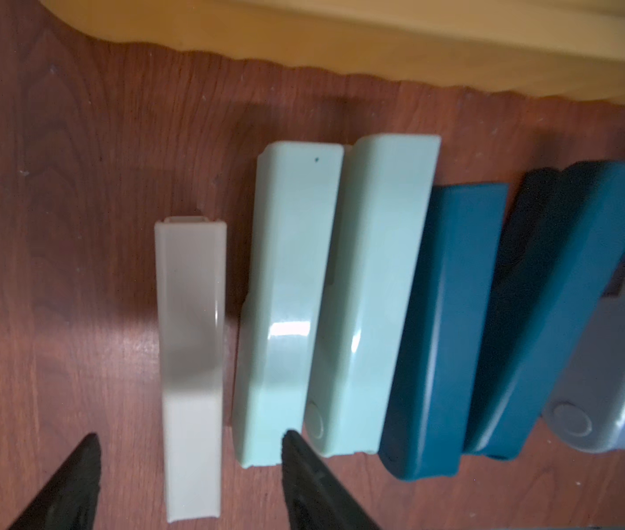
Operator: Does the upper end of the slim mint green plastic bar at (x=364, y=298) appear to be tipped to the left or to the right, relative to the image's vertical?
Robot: right
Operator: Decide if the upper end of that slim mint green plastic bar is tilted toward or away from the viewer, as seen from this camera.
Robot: toward
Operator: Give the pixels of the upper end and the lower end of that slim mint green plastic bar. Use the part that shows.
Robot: (x=391, y=134) and (x=337, y=462)
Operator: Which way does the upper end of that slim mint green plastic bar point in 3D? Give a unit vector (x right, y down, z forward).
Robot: [0.11, -0.97, -0.22]
